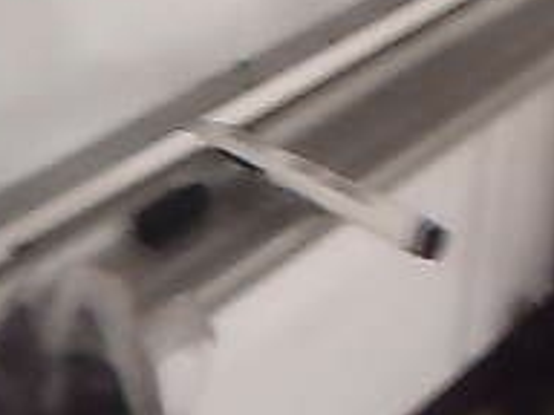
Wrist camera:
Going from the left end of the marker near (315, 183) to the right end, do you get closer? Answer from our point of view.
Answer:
Yes
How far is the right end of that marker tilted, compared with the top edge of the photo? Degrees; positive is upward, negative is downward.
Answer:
-26
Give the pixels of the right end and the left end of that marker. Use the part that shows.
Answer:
(444, 248) and (191, 122)
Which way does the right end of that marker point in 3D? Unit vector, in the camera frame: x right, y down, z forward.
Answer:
(0.78, 0.38, -0.50)
